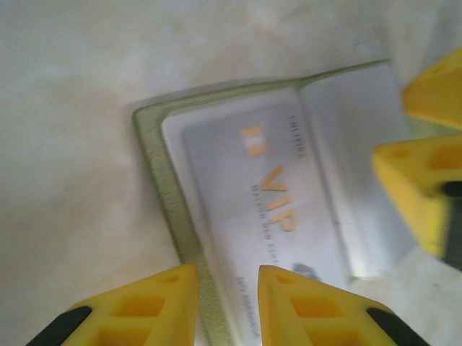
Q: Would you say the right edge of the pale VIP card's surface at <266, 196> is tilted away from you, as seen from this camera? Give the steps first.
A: Normal (right, down, forward): x=0.41, y=-0.10, z=-0.91
Result: Yep
